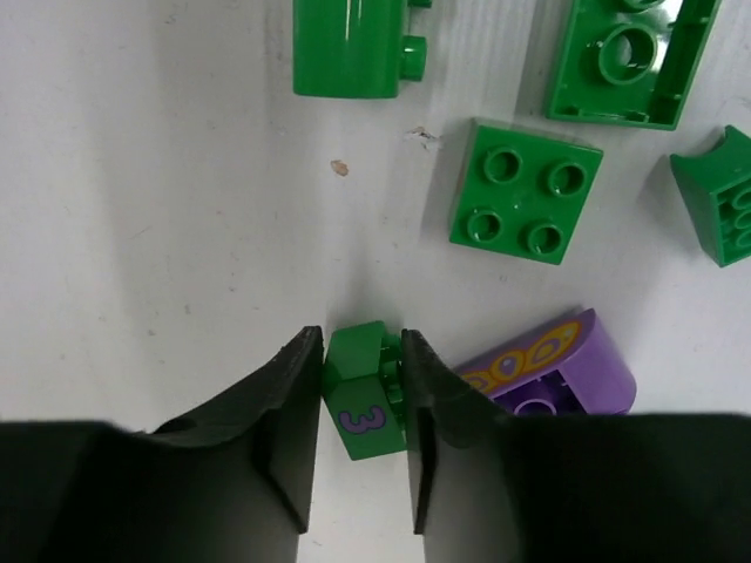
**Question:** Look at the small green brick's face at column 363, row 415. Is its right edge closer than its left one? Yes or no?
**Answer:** yes

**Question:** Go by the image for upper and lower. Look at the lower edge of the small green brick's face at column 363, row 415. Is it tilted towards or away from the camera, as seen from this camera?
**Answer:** away

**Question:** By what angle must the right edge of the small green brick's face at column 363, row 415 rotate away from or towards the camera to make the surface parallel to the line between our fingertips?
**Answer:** turn it 4 degrees away from the camera

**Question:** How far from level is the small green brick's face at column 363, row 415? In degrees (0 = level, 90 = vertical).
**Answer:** 3 degrees

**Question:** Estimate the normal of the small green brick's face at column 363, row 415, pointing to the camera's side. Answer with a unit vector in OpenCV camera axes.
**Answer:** [-0.08, 0.47, -0.88]

